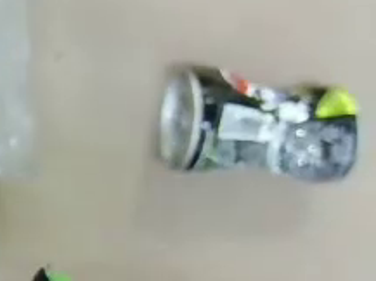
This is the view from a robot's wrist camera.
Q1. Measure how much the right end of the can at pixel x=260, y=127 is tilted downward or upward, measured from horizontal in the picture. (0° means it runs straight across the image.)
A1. Down by 8°

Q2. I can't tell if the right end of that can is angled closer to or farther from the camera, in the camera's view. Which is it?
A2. Farther

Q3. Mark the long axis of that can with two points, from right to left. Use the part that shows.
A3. x=358, y=142 and x=160, y=114

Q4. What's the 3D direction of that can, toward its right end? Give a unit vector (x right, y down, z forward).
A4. [0.91, 0.11, 0.40]

